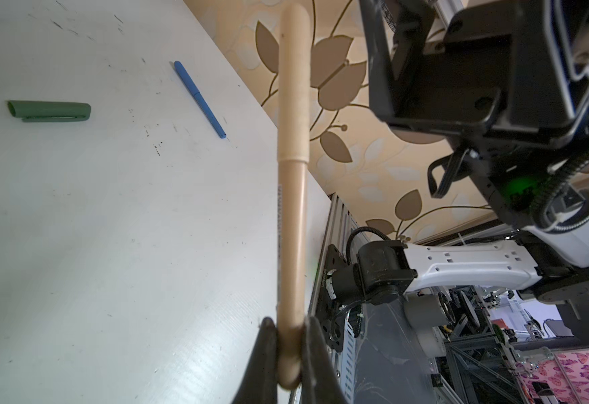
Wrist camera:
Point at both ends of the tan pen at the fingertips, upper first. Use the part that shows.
(296, 3) and (289, 389)
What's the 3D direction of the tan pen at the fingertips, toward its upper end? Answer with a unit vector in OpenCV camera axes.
[0.02, -1.00, 0.00]
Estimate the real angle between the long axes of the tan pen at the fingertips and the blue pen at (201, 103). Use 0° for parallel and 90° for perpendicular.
35 degrees
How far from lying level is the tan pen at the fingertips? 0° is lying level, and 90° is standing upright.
28 degrees
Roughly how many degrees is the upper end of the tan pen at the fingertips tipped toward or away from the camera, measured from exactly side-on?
away by 1 degree
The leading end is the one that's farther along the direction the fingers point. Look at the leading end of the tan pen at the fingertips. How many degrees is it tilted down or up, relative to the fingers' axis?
up by 63 degrees
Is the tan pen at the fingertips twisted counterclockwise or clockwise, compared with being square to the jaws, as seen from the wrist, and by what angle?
clockwise by 1 degree
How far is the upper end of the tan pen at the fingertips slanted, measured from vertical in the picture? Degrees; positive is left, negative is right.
-1
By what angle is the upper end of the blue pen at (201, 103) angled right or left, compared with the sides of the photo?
left by 33 degrees
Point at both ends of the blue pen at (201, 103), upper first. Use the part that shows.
(175, 61) and (224, 138)
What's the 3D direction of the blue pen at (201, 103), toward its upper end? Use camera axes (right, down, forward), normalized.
[-0.55, -0.82, -0.13]
